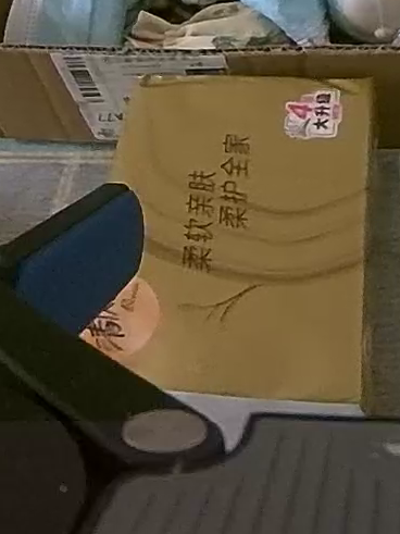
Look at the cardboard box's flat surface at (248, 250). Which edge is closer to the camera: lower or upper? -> lower
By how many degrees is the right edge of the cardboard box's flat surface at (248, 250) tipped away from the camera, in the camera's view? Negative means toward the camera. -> -9
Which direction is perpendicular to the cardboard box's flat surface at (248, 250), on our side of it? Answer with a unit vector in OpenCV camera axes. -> [-0.18, -0.50, -0.85]
